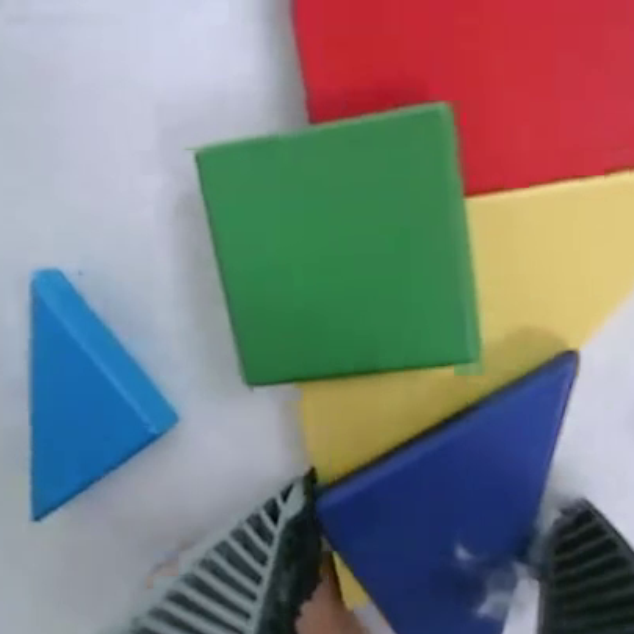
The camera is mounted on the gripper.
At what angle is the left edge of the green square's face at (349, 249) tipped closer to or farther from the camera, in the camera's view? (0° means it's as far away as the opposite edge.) 10° farther
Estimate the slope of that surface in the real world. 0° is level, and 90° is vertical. 2°
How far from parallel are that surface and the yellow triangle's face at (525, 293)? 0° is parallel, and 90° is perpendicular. 2°
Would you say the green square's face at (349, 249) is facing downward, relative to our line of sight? yep
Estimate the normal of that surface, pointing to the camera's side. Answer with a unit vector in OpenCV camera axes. x=-0.22, y=0.26, z=-0.94
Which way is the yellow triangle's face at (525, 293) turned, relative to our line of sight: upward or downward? down
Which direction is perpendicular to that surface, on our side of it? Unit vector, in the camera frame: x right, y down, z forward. x=-0.20, y=0.28, z=-0.94
